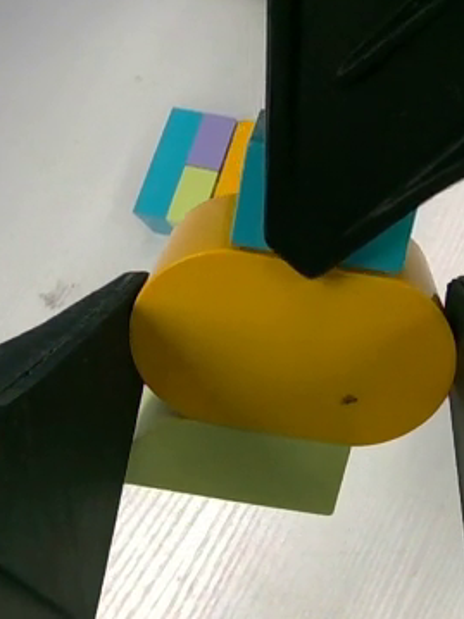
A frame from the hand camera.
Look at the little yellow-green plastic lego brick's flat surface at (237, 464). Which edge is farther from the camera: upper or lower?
The lower edge
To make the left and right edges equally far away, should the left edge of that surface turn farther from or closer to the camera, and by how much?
Turn it 6 degrees closer to the camera
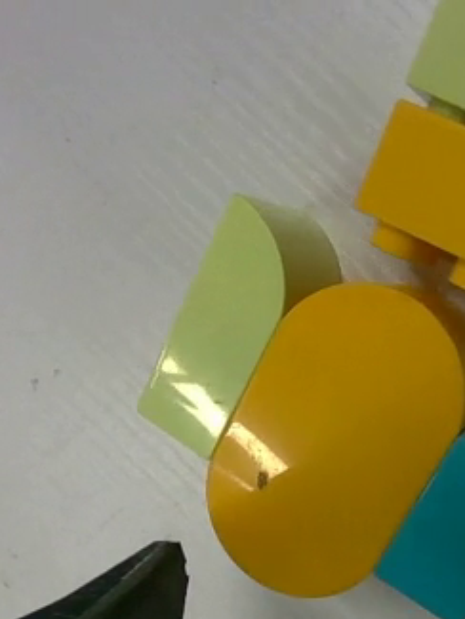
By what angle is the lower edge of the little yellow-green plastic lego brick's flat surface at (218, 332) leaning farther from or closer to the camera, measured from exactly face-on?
2 degrees farther from the camera
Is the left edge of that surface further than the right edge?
Yes
